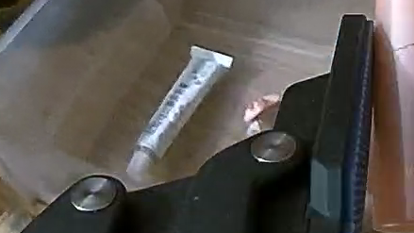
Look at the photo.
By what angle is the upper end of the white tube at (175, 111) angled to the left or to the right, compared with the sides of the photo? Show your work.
Ends: upper (220, 48); lower (130, 173)
Result: right by 36°
